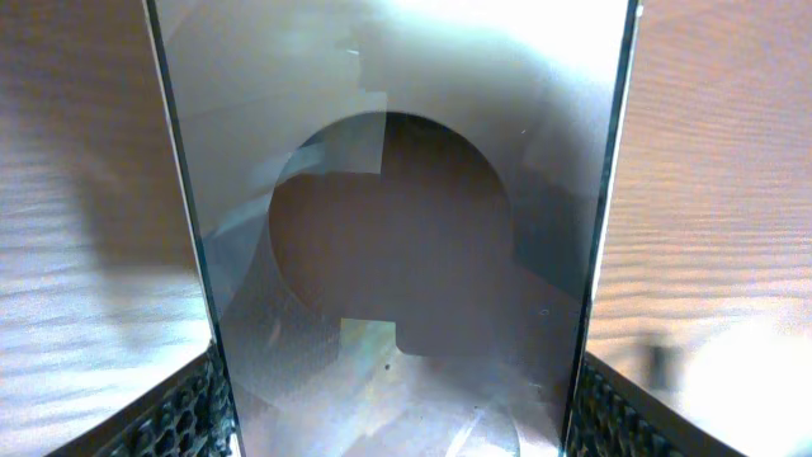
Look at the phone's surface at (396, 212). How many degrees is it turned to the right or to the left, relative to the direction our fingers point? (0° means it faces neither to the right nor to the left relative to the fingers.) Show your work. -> Normal (right, down, forward): [-0.03, 0.34, -0.94]
Fingers: [0.01, -0.44, 0.90]
Result: 1° left.
